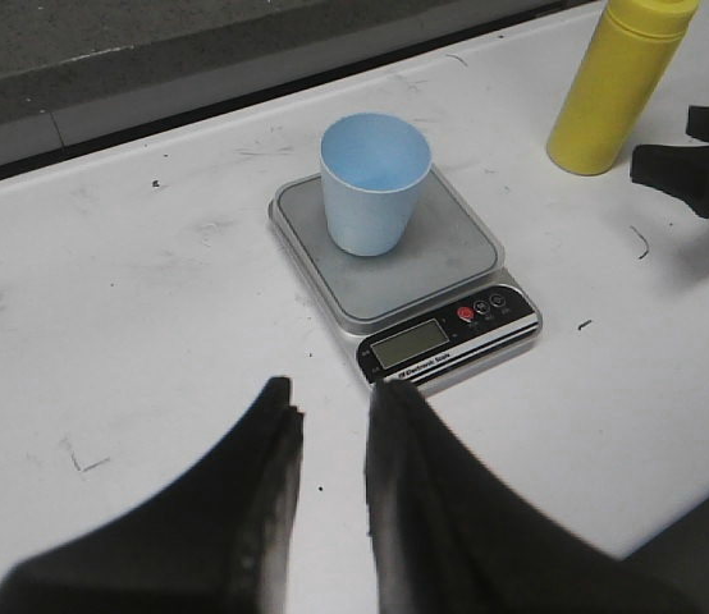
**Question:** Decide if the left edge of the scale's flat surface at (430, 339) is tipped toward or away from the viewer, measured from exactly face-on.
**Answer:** Toward

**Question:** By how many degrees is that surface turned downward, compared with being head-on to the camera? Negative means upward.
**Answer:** -24

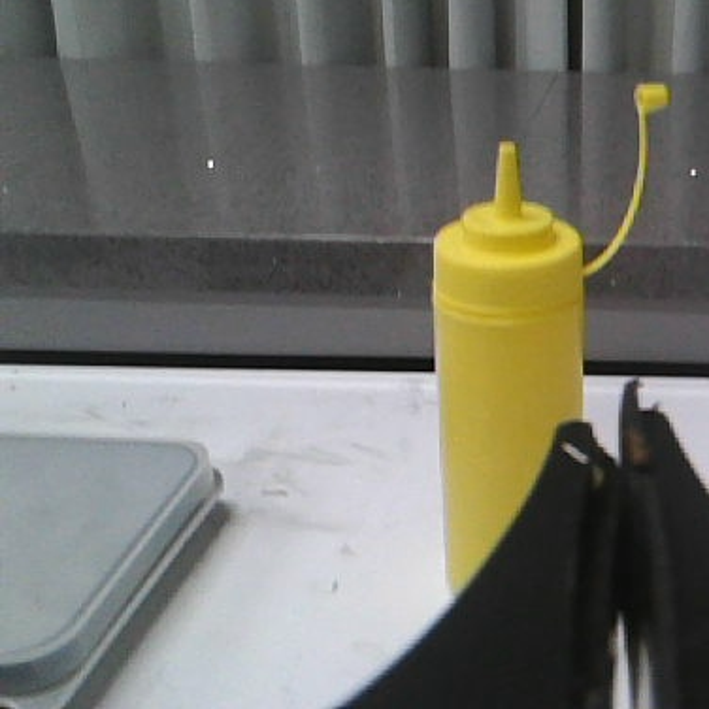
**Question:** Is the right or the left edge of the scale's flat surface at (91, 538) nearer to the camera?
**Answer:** Right

